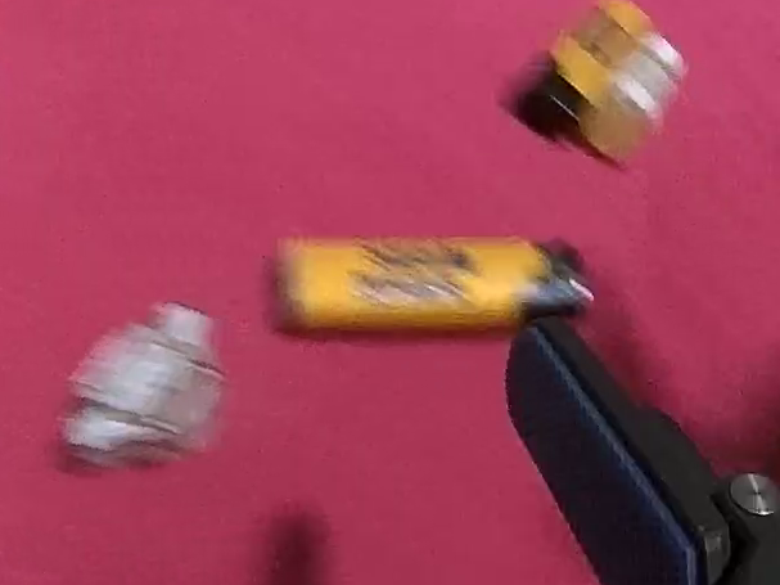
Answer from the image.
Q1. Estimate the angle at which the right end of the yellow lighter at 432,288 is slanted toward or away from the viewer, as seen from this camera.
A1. Away from the viewer by 18 degrees

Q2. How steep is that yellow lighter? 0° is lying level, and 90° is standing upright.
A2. 1 degree

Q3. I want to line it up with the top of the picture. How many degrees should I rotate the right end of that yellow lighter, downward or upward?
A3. Turn it downward by 1 degree

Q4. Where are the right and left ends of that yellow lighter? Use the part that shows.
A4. 590,281 and 273,290

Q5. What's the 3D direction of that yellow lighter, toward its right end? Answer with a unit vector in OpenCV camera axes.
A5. (0.97, 0.00, 0.25)

